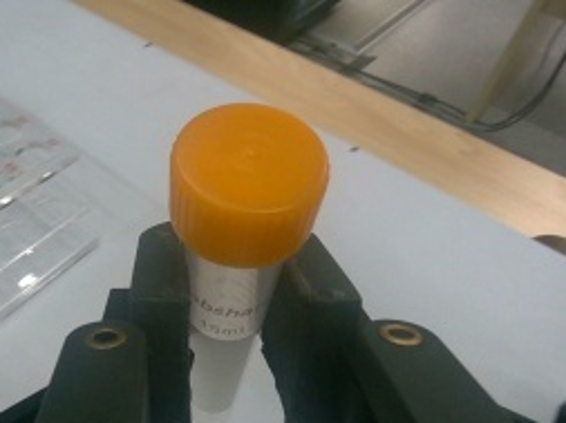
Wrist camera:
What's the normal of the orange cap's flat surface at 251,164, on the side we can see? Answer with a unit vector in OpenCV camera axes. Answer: [0.15, -0.57, -0.81]
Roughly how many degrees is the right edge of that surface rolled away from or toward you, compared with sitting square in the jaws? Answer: 1 degree toward.
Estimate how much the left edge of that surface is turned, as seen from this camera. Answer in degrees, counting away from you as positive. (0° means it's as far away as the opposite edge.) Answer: -7
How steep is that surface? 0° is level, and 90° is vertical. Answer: 7 degrees.
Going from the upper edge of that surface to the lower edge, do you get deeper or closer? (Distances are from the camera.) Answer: Closer.
